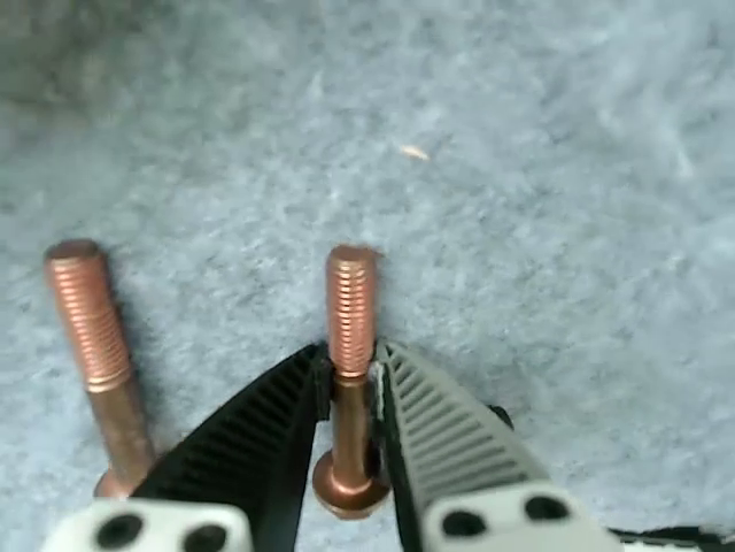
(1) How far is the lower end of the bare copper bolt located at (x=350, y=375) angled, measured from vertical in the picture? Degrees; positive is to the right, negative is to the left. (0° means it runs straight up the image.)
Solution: -2
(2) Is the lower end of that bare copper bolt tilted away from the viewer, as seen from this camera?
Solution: Yes
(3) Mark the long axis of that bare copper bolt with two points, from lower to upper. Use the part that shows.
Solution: (x=344, y=519) and (x=355, y=245)
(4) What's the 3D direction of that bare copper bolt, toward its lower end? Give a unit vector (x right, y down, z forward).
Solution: [-0.05, 0.89, 0.44]
